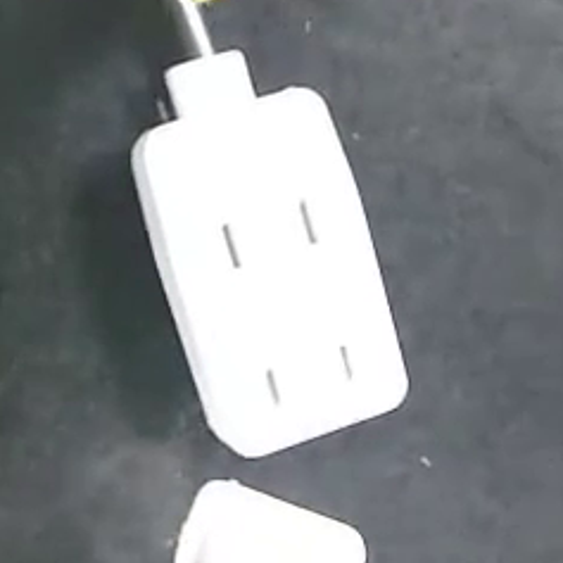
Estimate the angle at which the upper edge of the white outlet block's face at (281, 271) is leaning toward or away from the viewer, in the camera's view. 1 degree away
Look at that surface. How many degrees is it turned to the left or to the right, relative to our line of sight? 9 degrees right
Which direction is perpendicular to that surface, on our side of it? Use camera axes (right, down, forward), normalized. (0.15, -0.01, -0.99)
